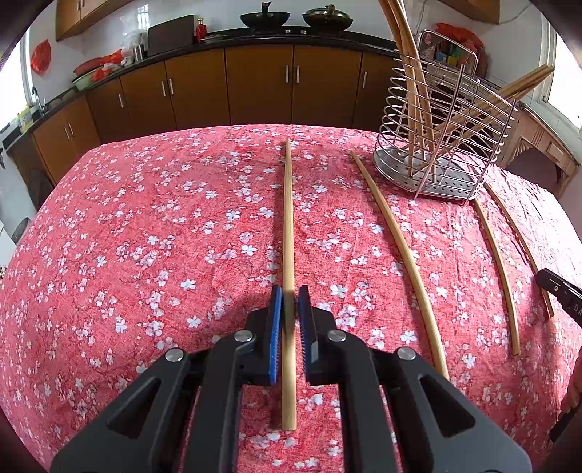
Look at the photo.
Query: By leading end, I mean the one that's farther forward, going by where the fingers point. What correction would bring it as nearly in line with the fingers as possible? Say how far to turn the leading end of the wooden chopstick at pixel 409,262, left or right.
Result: Turn it 6 degrees right
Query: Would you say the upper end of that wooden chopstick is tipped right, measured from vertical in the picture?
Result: No
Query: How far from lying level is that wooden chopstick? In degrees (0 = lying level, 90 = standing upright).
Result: 1 degree
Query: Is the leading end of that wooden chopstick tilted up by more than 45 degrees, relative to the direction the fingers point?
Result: No
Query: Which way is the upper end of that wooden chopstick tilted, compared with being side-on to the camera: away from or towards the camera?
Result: Away
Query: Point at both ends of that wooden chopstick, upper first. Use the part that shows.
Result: 352,150 and 444,380
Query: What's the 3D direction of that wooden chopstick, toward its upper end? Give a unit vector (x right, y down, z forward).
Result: x=-0.09, y=-0.78, z=0.62
